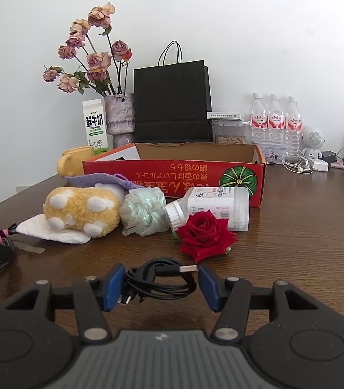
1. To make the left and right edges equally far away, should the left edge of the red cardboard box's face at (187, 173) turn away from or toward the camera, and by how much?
turn it toward the camera by 14 degrees
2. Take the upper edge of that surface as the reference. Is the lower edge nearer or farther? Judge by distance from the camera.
farther
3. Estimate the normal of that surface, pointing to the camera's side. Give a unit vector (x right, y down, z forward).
x=-0.29, y=0.38, z=-0.88
